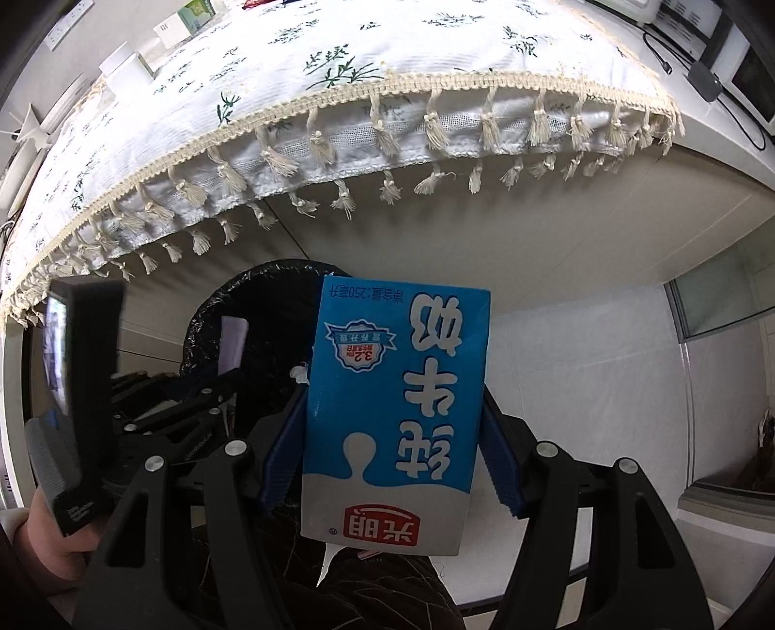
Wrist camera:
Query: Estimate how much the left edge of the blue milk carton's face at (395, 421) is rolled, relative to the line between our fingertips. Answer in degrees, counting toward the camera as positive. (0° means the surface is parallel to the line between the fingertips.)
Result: -2
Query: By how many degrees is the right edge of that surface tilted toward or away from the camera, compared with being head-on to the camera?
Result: toward by 2 degrees
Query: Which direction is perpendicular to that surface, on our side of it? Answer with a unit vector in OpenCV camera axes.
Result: (-0.06, -0.19, -0.98)
